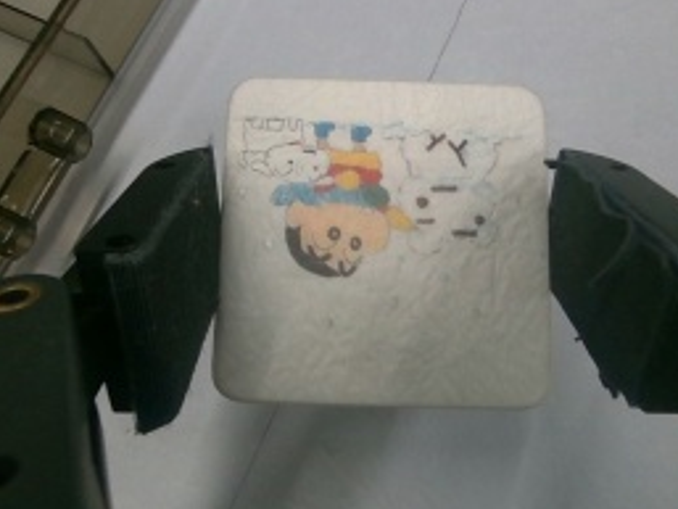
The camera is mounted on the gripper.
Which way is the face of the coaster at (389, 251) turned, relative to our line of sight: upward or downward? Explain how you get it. Normal (right, down, forward): (-0.01, -0.16, -0.99)
Result: up
